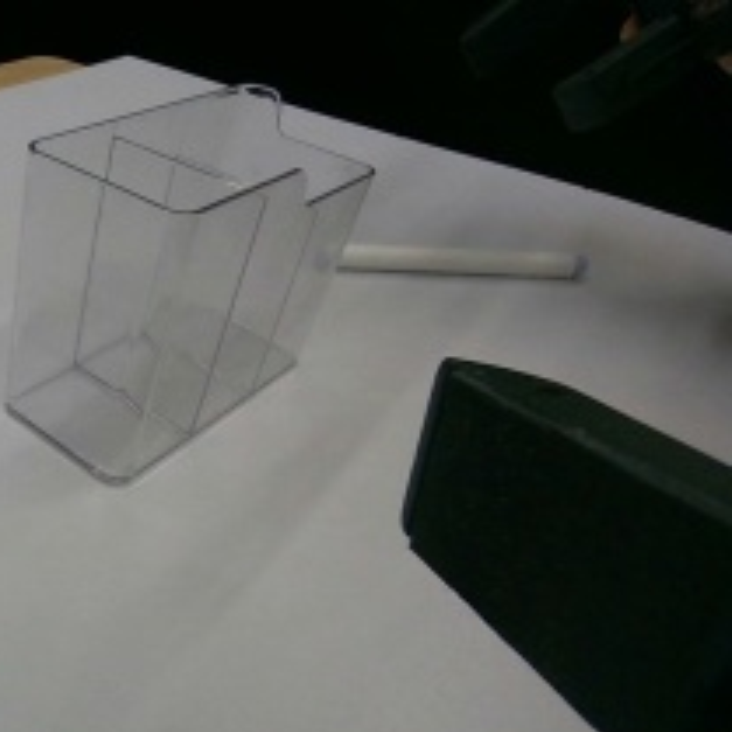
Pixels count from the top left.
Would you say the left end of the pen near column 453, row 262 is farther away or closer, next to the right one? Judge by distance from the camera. closer
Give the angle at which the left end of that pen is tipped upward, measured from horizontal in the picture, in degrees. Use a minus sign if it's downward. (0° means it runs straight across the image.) 2
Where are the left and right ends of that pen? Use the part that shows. column 339, row 257 and column 585, row 267
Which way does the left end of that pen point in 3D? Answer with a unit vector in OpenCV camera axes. [-0.85, -0.04, -0.52]
